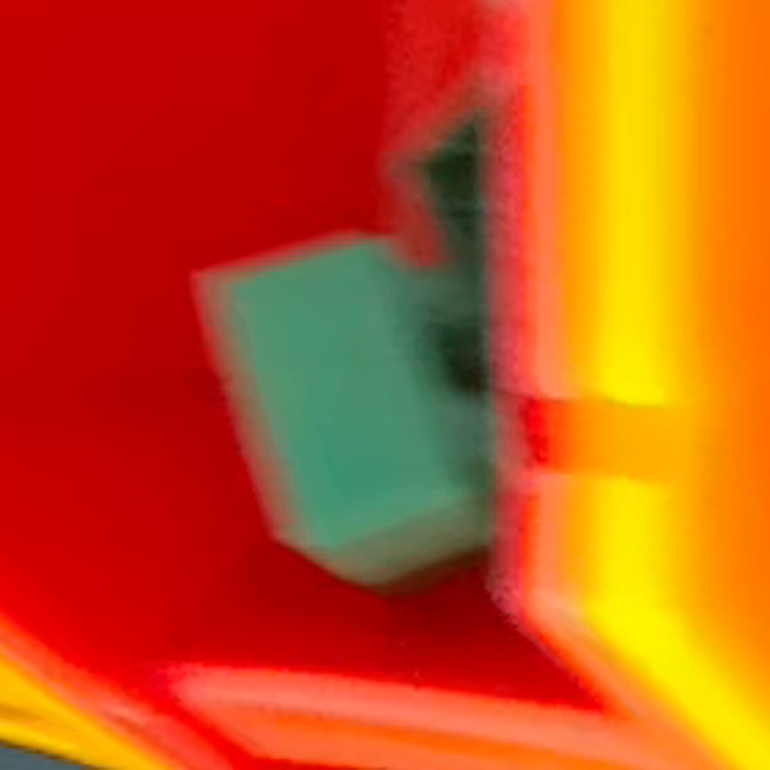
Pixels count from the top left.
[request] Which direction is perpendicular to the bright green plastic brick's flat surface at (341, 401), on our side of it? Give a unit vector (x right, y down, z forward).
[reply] x=-0.54, y=0.05, z=-0.84
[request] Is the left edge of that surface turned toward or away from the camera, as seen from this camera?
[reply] Away
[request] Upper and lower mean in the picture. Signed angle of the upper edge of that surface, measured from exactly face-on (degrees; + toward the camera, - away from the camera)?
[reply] 4
